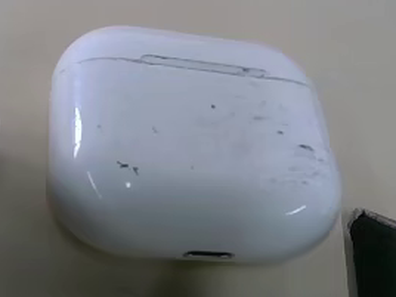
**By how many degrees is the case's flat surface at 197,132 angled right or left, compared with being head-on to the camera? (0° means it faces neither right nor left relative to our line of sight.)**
right by 14 degrees

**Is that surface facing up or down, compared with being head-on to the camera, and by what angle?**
up by 37 degrees

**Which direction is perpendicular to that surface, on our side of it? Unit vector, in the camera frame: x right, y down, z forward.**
(0.20, -0.57, -0.79)

